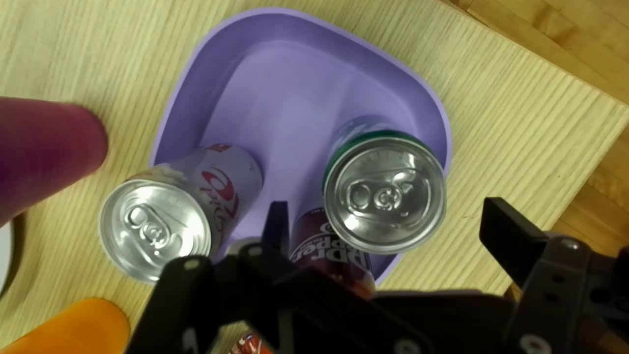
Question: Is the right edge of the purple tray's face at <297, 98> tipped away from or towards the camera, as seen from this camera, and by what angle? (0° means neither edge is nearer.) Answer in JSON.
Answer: {"direction": "towards", "degrees": 6}

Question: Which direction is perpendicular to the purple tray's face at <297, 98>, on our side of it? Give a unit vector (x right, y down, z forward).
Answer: [-0.06, 0.23, -0.97]

